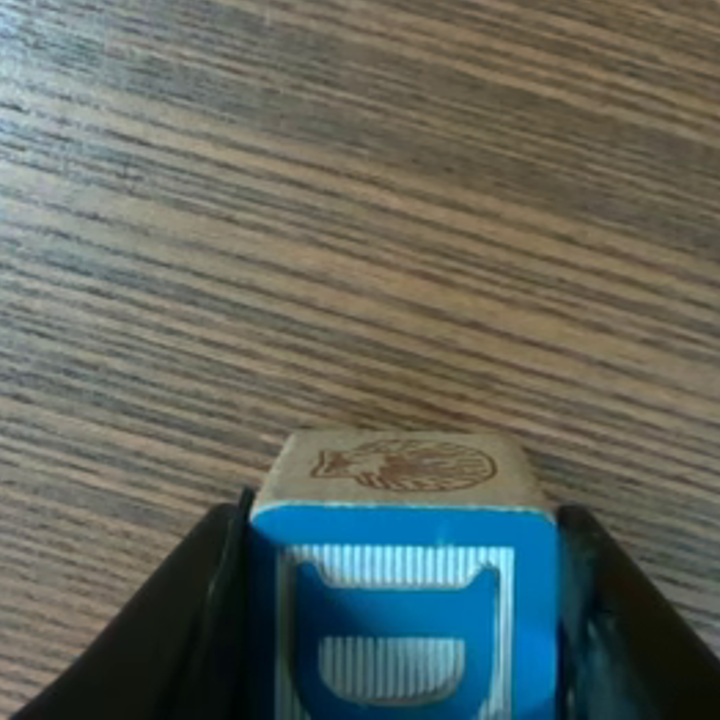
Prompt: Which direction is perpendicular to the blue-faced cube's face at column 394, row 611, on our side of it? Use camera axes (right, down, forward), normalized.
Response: (-0.10, 0.19, -0.98)

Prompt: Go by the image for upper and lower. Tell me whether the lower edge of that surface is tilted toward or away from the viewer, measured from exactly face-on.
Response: away from the viewer

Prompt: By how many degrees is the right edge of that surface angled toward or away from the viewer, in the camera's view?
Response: 4° toward the viewer

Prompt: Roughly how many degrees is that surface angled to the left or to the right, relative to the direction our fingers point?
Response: 3° to the left

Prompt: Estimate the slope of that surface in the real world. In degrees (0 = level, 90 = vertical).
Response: 4°

